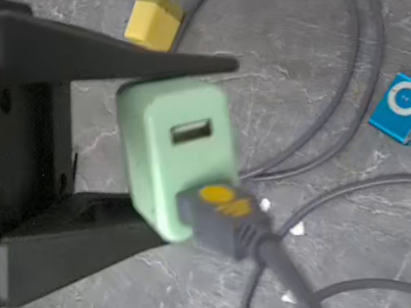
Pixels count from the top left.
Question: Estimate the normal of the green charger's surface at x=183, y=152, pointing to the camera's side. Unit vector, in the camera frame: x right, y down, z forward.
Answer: [0.32, 0.09, -0.94]

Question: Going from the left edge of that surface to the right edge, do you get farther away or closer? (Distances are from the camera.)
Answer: Farther away

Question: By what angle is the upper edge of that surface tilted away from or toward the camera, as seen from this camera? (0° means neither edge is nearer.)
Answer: Toward the camera by 5 deg

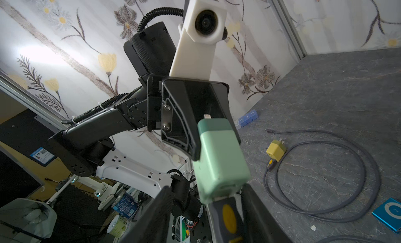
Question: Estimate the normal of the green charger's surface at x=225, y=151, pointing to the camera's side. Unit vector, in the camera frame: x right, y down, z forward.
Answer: [0.17, -0.64, -0.75]

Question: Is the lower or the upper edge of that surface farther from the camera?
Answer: The upper edge

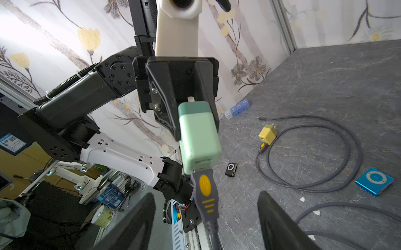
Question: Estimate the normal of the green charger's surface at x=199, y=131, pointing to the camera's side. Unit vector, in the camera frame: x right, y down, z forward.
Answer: [0.12, -0.42, -0.90]

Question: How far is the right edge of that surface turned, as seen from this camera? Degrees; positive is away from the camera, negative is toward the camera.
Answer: 7

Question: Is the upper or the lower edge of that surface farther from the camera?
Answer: The upper edge

